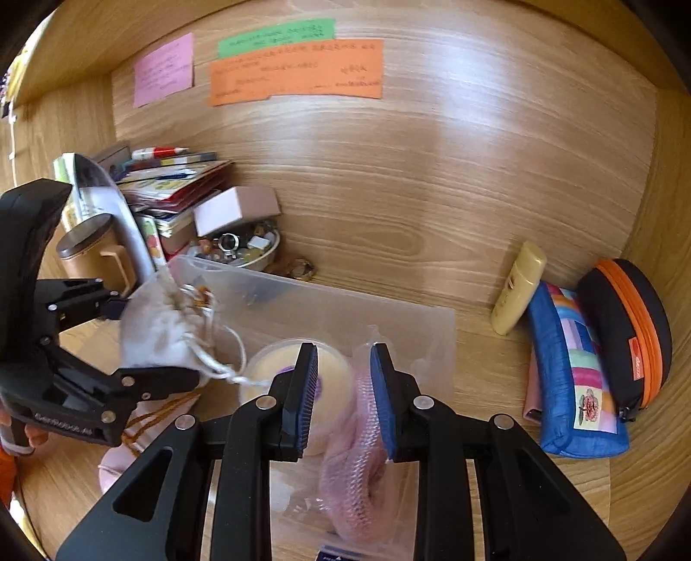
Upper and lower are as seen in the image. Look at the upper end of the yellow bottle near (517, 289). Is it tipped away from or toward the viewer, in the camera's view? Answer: Toward the viewer
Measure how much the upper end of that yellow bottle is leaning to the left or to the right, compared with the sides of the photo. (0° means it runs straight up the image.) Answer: To the right by 26°
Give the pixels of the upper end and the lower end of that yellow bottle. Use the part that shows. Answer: (537, 245) and (494, 332)
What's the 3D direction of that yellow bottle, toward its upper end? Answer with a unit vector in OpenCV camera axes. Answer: x=0.04, y=-0.79, z=-0.61
